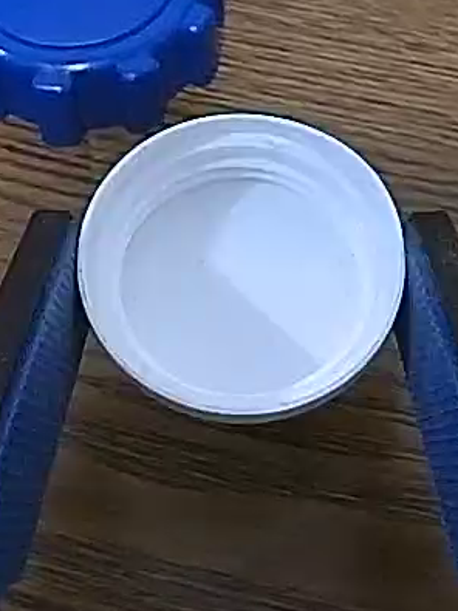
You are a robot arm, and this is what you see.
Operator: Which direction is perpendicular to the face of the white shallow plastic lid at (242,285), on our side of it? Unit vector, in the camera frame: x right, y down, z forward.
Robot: (-0.07, -0.36, -0.93)
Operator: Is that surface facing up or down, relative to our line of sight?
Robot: Up.
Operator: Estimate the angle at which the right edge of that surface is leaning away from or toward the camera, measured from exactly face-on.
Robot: 4° toward.
